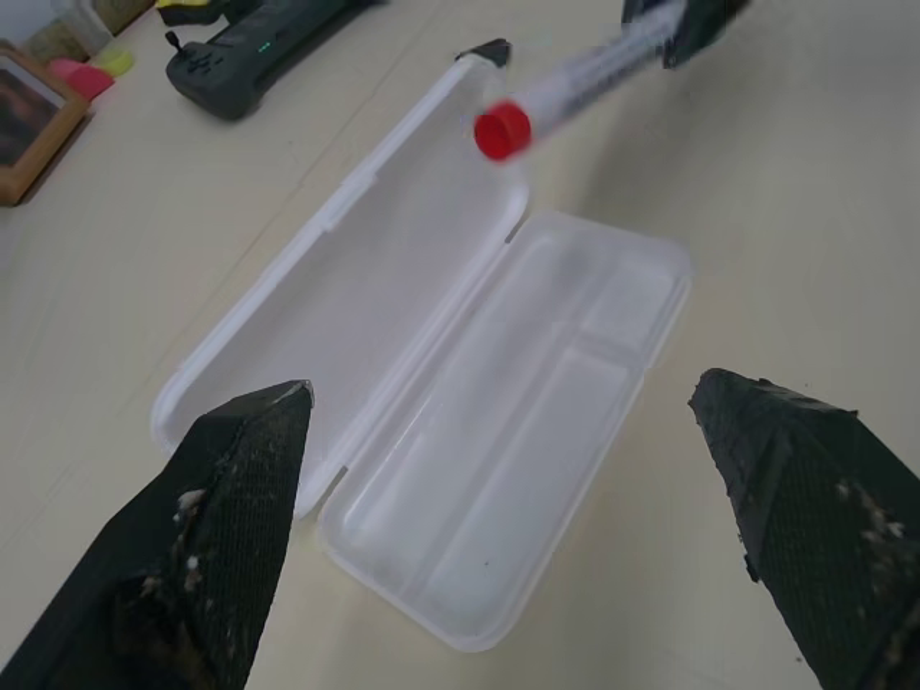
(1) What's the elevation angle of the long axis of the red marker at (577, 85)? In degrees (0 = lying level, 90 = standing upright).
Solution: 10 degrees
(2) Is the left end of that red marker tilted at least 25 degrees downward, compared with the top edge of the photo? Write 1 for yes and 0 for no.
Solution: 1
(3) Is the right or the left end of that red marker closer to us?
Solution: left
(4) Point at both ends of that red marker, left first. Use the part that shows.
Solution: (480, 149) and (689, 11)
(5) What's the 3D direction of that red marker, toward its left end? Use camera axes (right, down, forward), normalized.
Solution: [-0.69, 0.60, -0.42]
